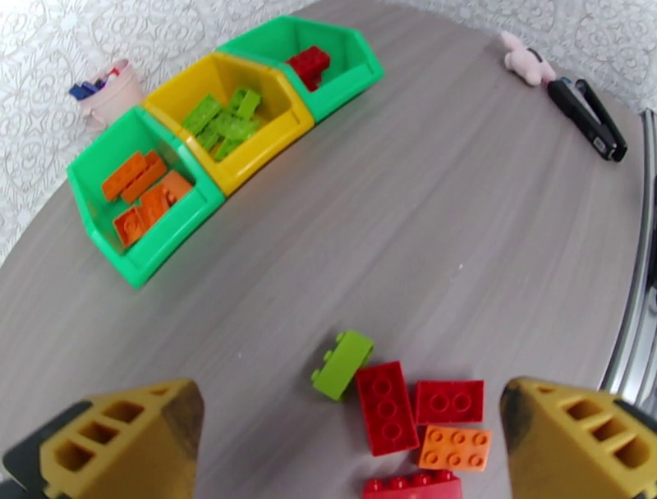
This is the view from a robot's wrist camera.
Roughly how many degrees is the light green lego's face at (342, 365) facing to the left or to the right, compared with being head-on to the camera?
To the left by 4 degrees
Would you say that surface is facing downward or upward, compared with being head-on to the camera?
Upward
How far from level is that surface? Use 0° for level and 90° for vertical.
0 degrees
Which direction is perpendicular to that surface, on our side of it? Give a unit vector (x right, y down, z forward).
[-0.11, -0.48, -0.87]
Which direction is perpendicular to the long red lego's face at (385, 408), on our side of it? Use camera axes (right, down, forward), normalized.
[-0.16, -0.48, -0.86]
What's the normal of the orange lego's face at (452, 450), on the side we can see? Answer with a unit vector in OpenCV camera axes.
[-0.14, -0.47, -0.87]
